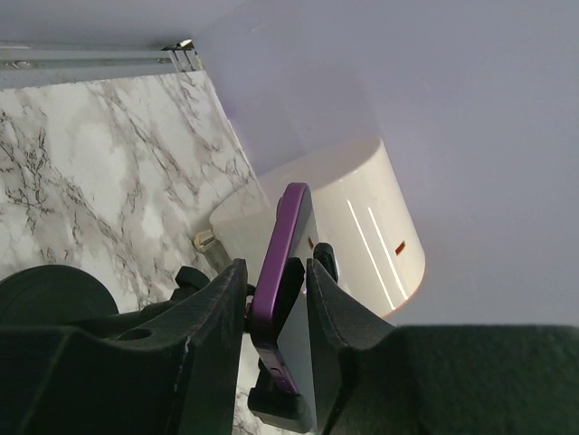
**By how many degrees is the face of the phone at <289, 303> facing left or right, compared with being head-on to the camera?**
right by 74 deg

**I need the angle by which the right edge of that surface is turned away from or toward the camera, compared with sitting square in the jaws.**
away by 74 deg

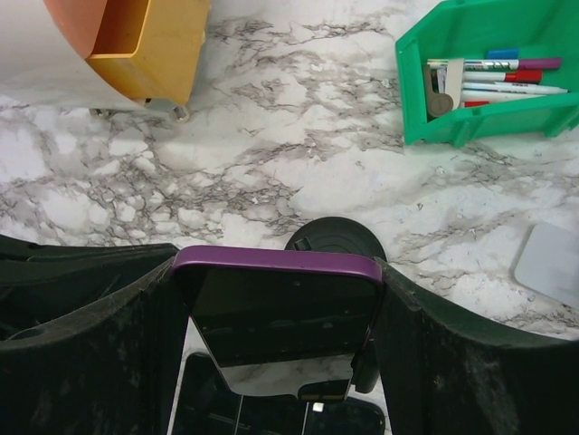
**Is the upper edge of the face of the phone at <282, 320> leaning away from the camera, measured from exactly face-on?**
no

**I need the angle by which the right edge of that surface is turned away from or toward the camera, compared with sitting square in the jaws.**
toward by 3 deg

